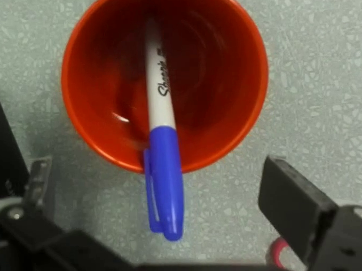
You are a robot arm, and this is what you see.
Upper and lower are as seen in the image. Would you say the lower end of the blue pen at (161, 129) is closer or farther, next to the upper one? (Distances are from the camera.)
closer
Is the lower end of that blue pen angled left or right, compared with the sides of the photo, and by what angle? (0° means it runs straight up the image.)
right by 4°
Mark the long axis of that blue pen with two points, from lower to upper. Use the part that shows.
(169, 240) and (153, 19)
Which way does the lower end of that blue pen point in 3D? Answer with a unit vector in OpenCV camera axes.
x=0.08, y=0.83, z=-0.55
